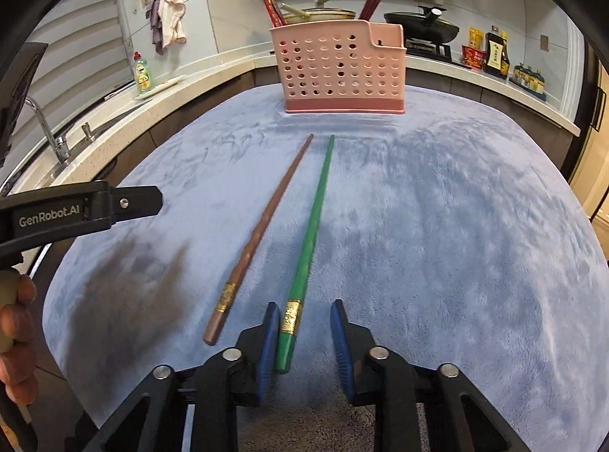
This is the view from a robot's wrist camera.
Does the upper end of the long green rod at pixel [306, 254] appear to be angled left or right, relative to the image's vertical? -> right
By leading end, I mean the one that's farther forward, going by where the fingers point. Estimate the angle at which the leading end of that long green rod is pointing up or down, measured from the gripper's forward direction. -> 38 degrees up
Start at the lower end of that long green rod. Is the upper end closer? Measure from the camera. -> no
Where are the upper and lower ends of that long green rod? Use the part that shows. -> [333, 135] and [279, 373]
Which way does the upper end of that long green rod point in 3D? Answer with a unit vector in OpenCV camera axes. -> x=0.18, y=-0.71, z=0.68
